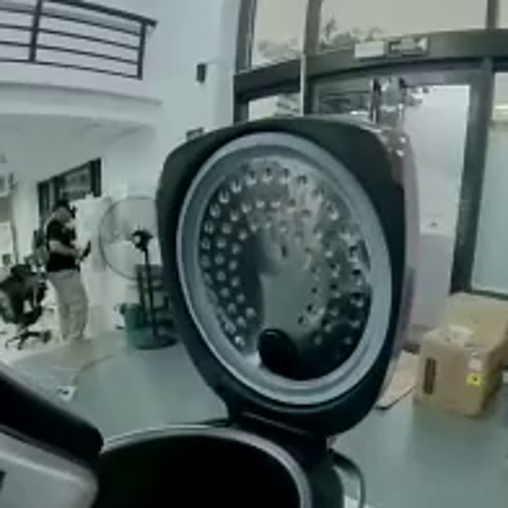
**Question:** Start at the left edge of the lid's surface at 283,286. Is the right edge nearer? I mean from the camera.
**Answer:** yes

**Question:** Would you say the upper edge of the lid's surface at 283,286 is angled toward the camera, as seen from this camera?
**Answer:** yes

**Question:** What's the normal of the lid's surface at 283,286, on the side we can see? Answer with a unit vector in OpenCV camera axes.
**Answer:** (-0.68, 0.16, -0.71)

